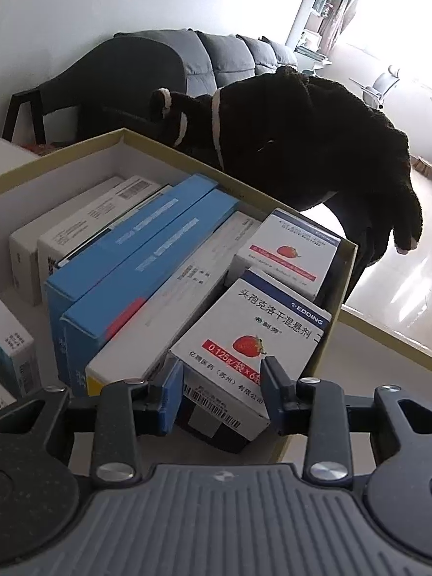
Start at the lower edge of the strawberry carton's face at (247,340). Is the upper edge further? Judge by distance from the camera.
Yes.
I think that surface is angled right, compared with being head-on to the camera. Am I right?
Yes.
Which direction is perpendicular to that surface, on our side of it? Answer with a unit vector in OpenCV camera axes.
x=0.18, y=-0.67, z=-0.72
